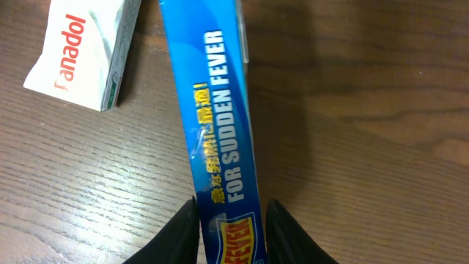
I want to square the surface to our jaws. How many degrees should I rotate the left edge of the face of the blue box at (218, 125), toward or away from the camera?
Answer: Turn it 5° away from the camera
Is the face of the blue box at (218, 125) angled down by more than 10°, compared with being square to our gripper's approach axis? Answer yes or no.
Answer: No
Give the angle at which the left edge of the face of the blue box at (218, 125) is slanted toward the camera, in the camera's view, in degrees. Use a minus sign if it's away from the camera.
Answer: 1
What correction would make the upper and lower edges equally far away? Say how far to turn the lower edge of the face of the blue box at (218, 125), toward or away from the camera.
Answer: Turn it 2° toward the camera
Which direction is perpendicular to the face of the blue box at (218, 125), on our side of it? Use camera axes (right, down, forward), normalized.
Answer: (0.09, 0.06, -0.99)
